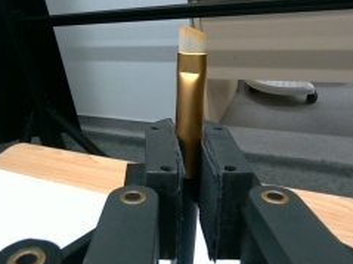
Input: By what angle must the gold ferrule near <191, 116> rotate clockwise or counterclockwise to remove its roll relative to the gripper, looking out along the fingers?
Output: 0 degrees
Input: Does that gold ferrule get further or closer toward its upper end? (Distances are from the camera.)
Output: Closer
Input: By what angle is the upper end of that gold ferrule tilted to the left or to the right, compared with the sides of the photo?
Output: 2 degrees to the right
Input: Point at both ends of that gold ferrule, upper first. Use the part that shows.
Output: <193, 53> and <189, 177>
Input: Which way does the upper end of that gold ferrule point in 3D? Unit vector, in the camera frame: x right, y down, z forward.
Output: x=0.02, y=-0.97, z=-0.26
